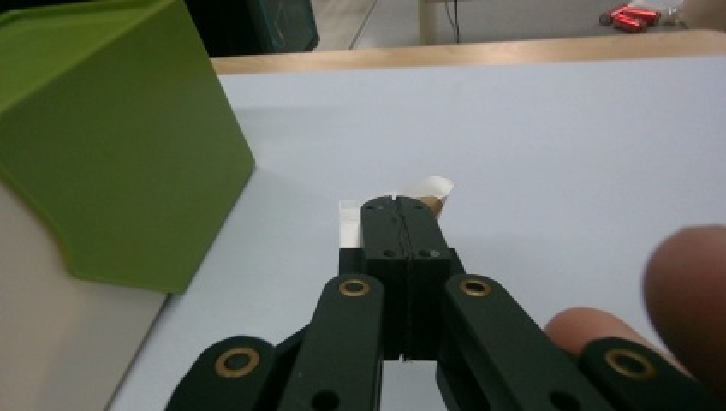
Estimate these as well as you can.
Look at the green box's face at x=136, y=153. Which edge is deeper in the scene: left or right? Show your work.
Normal (right, down, forward): [0.97, 0.03, -0.23]
Result: Right
